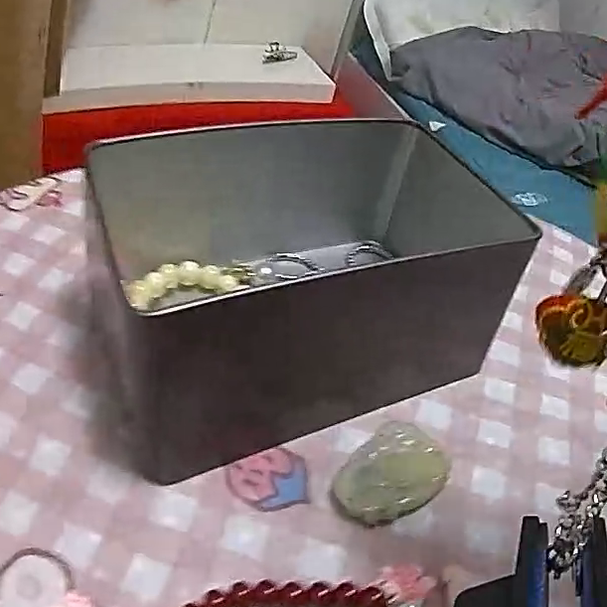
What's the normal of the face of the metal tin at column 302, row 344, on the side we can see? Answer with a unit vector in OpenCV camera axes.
(0.44, 0.62, -0.65)
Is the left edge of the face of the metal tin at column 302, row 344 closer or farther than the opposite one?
Closer
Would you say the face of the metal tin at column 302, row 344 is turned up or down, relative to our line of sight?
Down
